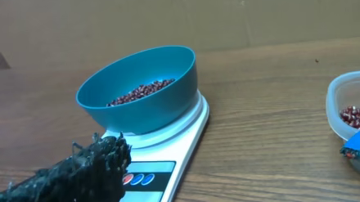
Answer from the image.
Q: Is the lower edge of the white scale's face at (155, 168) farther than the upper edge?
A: Nope
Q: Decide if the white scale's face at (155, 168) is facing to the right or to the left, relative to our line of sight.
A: To the left
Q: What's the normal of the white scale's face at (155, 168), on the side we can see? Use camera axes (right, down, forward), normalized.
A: (-0.33, -0.75, -0.58)
